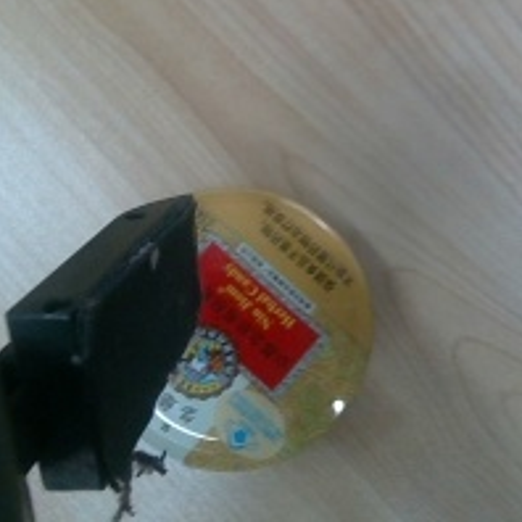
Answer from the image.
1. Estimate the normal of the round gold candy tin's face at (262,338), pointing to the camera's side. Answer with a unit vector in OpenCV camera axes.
(-0.08, -0.01, -1.00)
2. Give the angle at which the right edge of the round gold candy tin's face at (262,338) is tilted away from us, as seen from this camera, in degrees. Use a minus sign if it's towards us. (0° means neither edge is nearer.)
-4
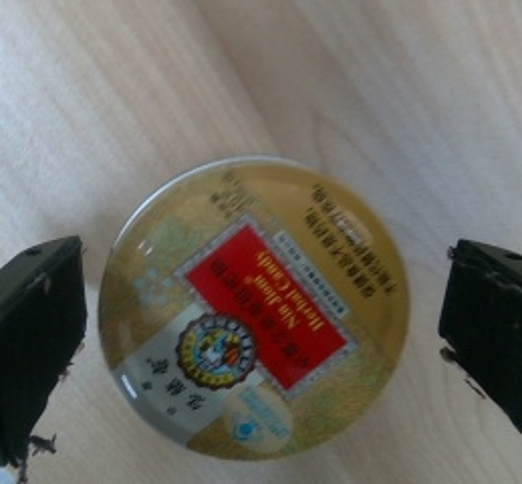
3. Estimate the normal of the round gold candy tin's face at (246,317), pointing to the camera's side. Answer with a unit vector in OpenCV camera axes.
(0.14, 0.19, -0.97)
